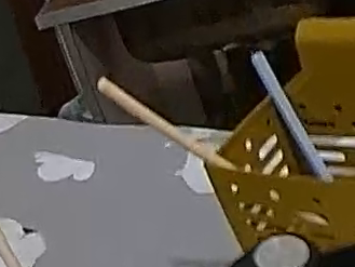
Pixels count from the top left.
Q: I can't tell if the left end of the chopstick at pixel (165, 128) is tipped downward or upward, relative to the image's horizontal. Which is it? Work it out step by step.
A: Ends: left (97, 81); right (236, 171)
Result: up
